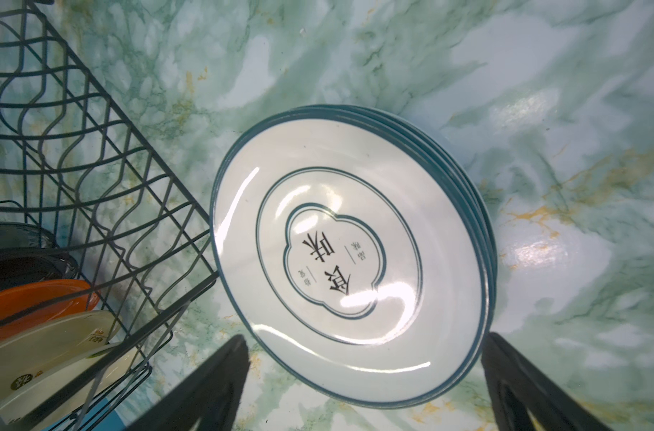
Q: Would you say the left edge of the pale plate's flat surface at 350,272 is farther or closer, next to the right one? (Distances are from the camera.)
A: Farther.
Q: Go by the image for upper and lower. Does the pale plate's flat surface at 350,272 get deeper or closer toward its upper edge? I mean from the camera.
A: Closer.
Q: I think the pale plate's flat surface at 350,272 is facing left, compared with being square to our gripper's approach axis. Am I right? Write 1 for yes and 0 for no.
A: 1
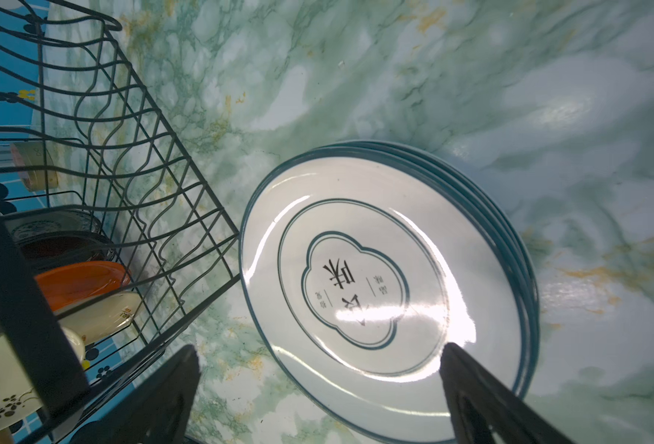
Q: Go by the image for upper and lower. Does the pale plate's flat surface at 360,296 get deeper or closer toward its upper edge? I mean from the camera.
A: Closer.
